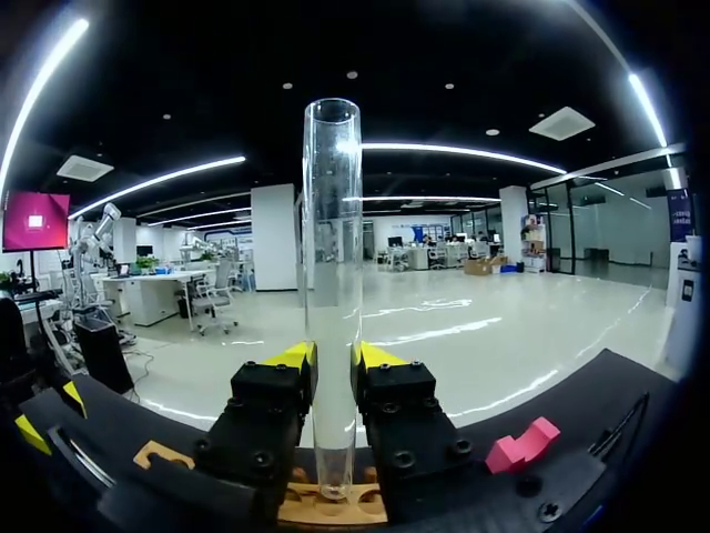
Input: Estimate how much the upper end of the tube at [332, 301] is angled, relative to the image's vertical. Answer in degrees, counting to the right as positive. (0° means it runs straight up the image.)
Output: -1
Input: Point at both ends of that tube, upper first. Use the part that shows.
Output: [332, 99] and [337, 499]
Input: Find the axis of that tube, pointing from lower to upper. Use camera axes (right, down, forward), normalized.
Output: x=0.00, y=-1.00, z=-0.06
